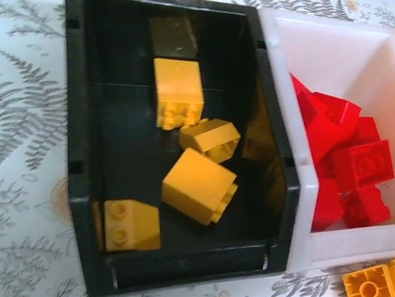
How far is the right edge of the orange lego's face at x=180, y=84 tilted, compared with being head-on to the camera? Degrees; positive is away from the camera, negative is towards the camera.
8
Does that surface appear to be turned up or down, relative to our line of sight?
up
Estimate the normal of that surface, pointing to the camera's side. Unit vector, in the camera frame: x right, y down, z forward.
[0.13, -0.50, -0.85]
